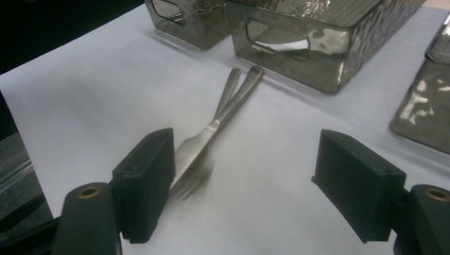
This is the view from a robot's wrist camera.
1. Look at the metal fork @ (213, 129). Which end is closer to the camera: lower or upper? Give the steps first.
Ends: lower (174, 196); upper (252, 62)
Axis, upper to lower (right, down, forward): [-0.40, 0.72, -0.57]
Result: lower
